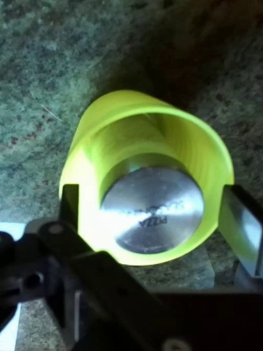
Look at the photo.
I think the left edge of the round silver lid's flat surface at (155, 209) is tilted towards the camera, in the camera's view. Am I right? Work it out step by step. Normal (right, down, forward): (0.13, 0.38, -0.92)
Result: yes
